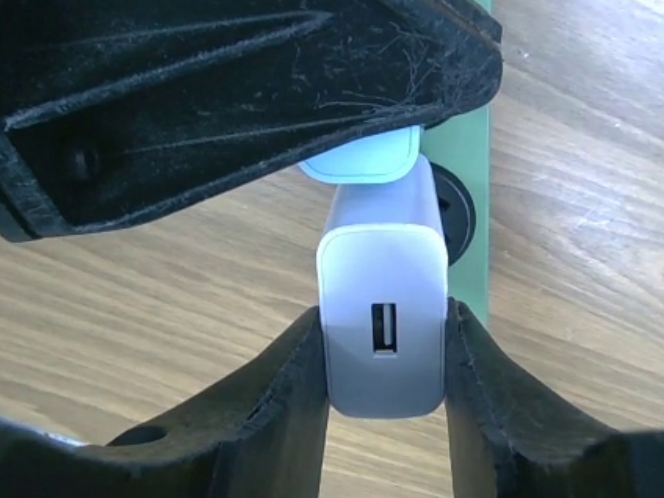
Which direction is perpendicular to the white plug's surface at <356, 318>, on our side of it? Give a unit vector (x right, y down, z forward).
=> [-0.12, 0.41, -0.90]
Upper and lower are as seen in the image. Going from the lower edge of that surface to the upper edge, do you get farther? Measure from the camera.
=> no
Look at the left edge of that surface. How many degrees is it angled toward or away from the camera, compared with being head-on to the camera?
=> 5 degrees away
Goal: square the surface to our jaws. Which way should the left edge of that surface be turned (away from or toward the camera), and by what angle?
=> 0 degrees
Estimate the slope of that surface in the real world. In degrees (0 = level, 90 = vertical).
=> 2 degrees
